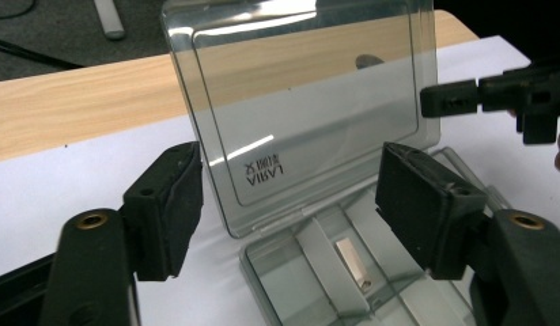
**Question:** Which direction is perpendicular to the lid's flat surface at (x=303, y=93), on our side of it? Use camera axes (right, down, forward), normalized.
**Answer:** x=0.50, y=0.16, z=-0.85

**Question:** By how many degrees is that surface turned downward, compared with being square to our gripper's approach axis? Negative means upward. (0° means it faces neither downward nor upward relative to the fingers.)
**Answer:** -7

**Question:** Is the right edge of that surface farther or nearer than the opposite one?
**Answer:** farther

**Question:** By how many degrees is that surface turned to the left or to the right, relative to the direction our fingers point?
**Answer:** right by 29 degrees

